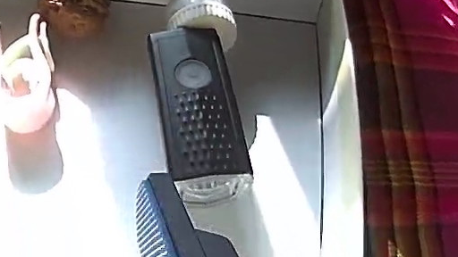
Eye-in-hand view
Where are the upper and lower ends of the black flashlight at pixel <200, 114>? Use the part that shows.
<185, 26> and <213, 203>
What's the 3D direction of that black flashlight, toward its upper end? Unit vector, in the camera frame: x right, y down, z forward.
x=-0.16, y=-0.82, z=0.54
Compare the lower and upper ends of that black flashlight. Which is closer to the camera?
the lower end
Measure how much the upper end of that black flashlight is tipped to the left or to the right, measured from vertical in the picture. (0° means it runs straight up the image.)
to the left by 9 deg
